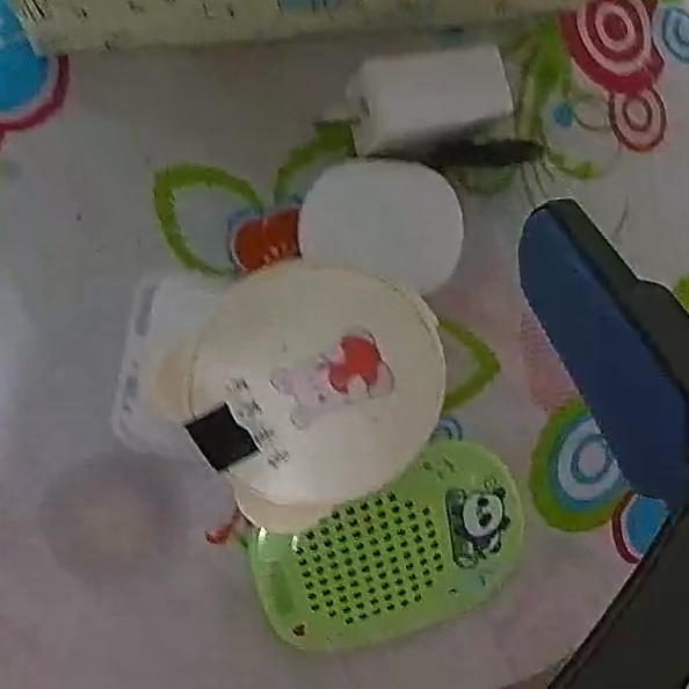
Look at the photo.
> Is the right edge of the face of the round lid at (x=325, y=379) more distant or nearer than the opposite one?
more distant
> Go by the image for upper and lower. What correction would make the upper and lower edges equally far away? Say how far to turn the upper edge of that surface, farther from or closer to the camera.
turn it farther from the camera by 5 degrees
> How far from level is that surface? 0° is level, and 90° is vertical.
1 degree
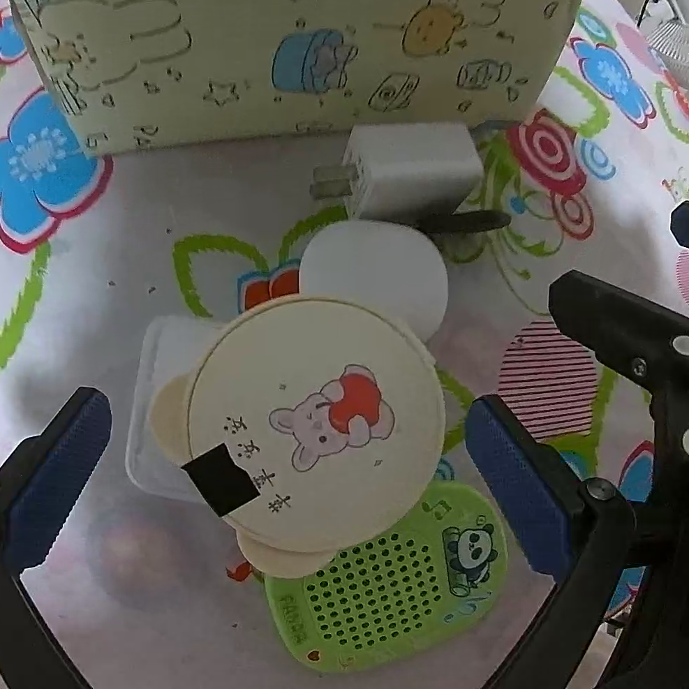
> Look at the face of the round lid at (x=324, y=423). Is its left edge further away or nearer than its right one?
nearer
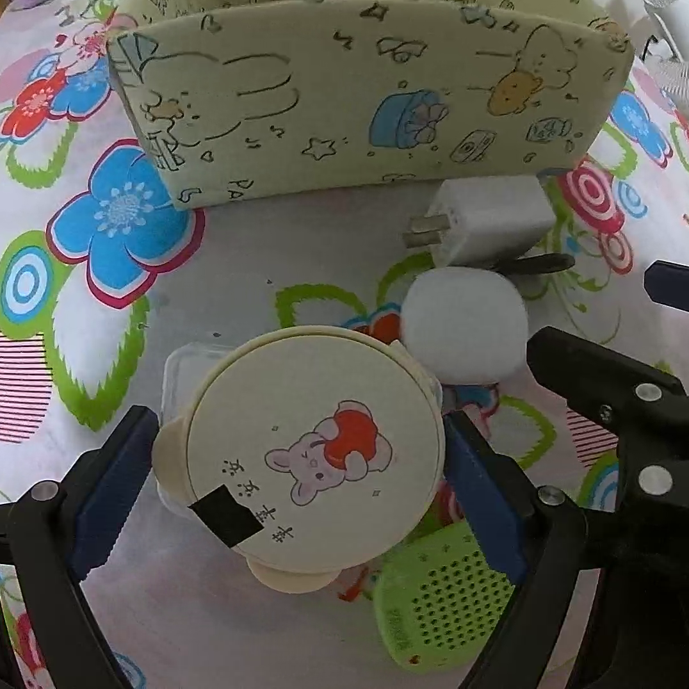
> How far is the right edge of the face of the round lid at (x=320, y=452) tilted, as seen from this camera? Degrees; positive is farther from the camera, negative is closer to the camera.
5
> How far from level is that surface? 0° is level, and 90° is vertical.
8 degrees
